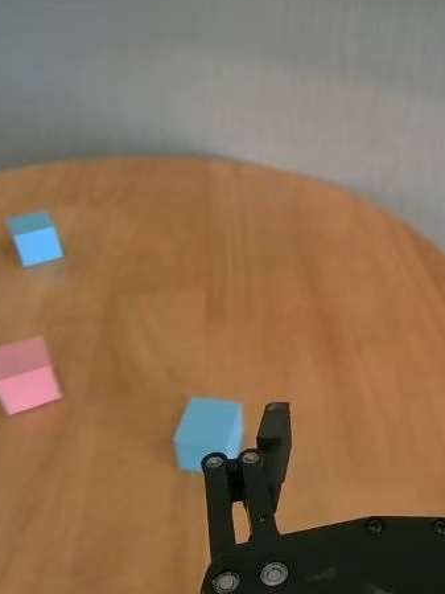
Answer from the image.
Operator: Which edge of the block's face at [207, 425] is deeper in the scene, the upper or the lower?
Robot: Upper.
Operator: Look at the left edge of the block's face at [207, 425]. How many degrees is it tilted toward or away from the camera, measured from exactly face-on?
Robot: Away by 8 degrees.
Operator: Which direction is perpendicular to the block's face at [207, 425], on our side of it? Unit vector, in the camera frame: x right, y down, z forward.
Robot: (-0.07, -0.75, -0.66)
